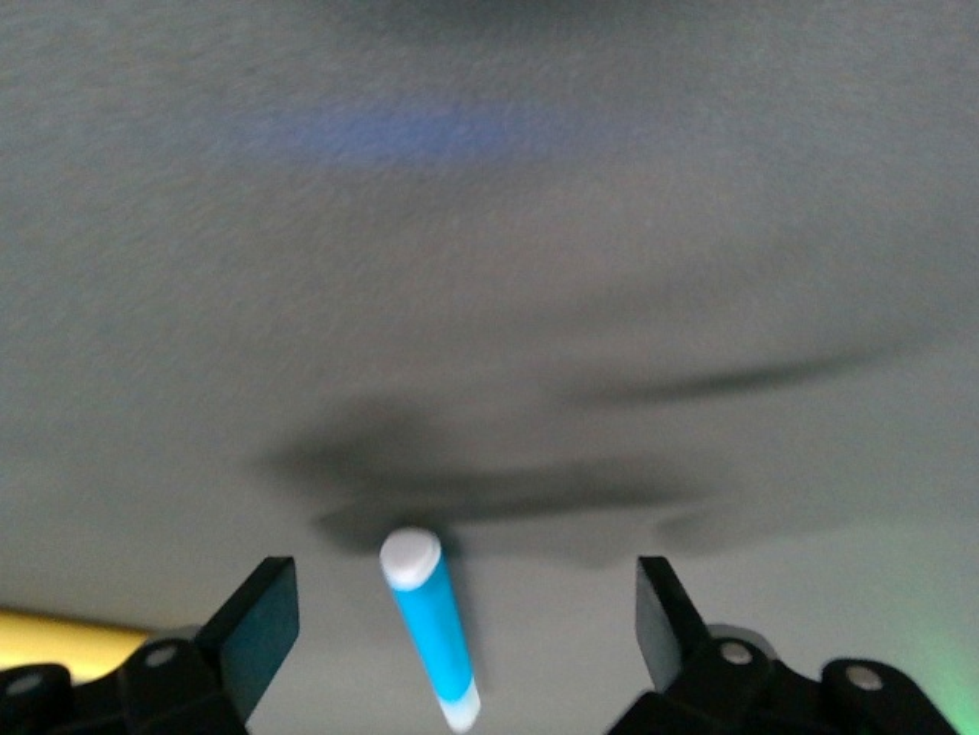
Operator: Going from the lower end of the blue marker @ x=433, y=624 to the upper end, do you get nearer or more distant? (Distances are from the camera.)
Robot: Nearer.
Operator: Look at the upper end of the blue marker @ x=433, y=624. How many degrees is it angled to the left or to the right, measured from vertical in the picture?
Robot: 19° left.
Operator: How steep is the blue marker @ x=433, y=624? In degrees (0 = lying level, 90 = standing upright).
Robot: 2°.
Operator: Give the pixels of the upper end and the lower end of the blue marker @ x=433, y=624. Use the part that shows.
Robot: x=401, y=529 and x=469, y=729
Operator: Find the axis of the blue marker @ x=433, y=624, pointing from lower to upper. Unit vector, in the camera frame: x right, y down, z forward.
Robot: [-0.08, -0.73, -0.68]
